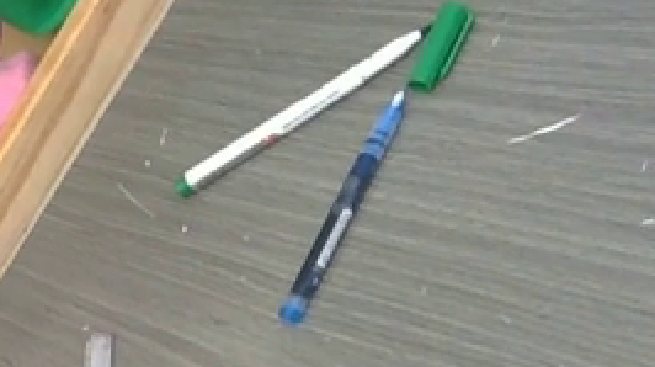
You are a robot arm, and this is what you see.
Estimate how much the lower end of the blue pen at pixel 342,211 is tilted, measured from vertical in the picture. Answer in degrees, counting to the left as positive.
27

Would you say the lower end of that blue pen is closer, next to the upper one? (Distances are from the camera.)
Yes.

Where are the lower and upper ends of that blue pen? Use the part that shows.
287,322 and 403,91

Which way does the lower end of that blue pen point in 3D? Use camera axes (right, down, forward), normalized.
x=-0.37, y=0.85, z=-0.39

